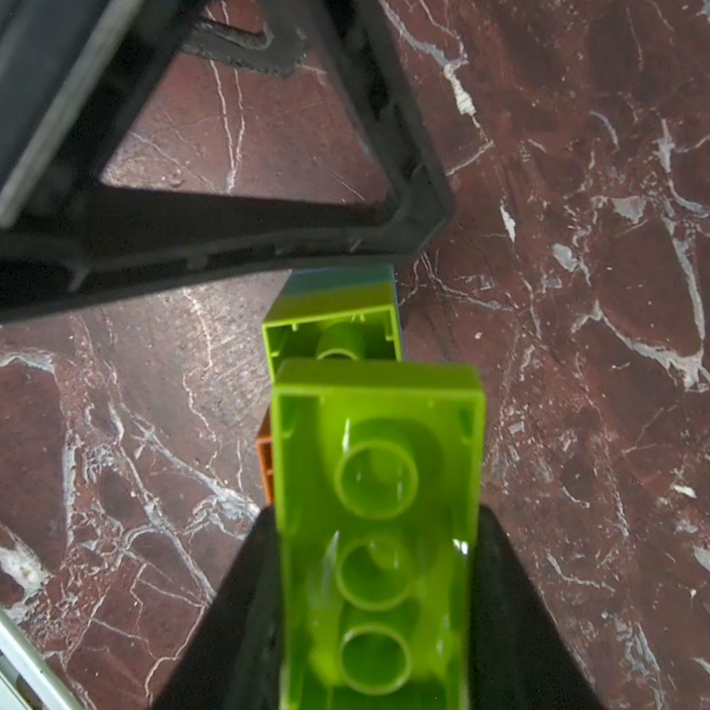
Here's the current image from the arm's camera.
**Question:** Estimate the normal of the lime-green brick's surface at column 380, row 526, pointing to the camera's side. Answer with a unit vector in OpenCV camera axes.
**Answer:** [-0.07, 0.27, -0.96]

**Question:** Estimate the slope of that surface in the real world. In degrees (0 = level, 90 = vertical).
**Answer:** 8 deg

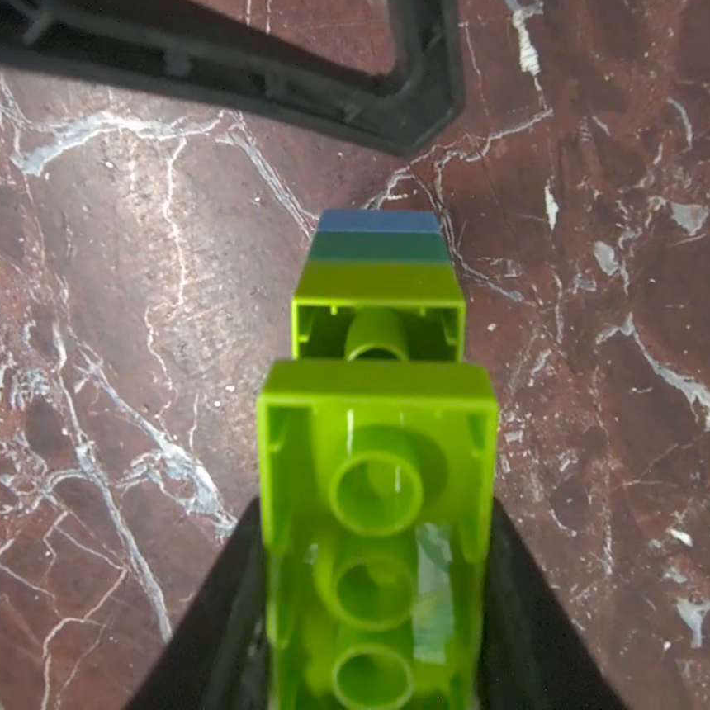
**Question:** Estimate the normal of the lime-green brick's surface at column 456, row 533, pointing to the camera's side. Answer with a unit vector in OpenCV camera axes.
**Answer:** [-0.17, 0.35, -0.92]

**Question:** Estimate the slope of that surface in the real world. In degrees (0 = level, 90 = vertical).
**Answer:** 9 deg

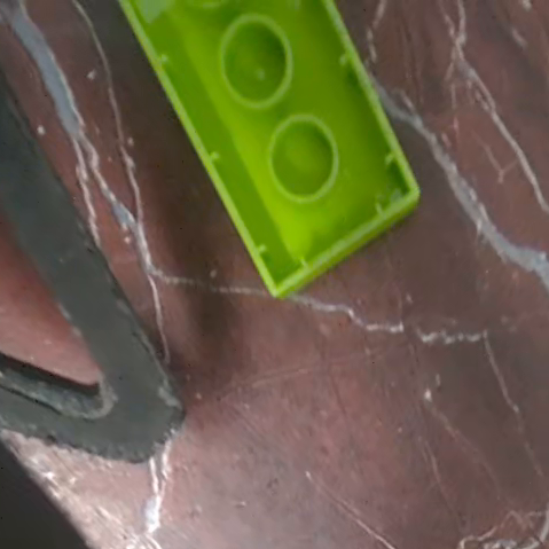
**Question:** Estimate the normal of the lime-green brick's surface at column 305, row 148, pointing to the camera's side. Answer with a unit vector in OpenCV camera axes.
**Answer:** [-0.17, -0.15, -0.97]

